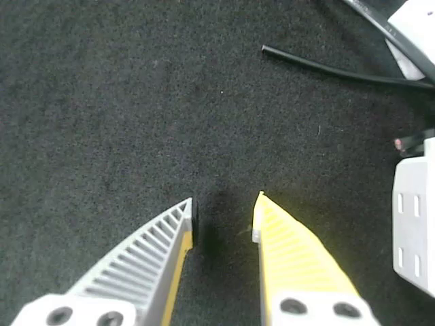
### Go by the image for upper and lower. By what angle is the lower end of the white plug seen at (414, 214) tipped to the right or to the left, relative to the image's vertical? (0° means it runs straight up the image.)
0 deg

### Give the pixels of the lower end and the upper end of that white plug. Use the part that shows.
(413, 293) and (414, 138)

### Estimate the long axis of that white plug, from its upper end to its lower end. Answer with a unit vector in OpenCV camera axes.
x=-0.08, y=0.99, z=-0.13

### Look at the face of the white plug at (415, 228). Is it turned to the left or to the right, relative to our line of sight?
left

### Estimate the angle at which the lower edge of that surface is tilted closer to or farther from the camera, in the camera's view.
3 deg closer

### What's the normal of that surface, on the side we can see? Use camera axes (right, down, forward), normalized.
x=-1.00, y=-0.07, z=0.06

